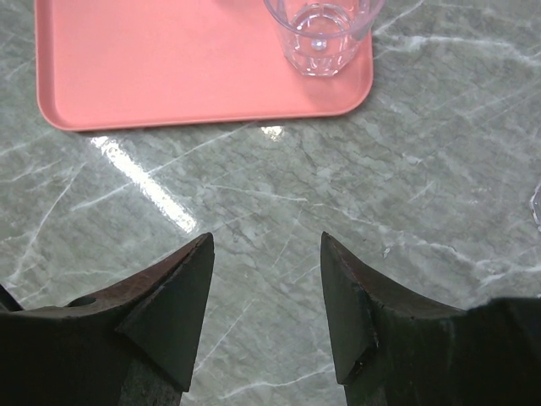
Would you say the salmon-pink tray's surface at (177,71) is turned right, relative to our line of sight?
No.

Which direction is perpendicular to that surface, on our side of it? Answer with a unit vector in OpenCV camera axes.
[-0.11, -0.01, -0.99]

